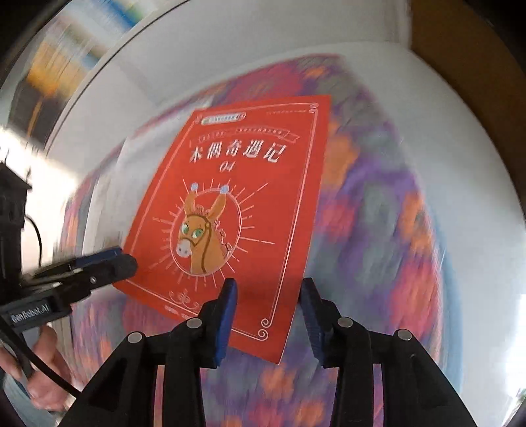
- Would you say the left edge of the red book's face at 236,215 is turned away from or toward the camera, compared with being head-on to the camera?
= away
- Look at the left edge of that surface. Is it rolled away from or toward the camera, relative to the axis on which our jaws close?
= away
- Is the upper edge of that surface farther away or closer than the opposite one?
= farther away
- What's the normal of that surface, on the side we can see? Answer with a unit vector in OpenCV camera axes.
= [-0.32, -0.37, -0.87]
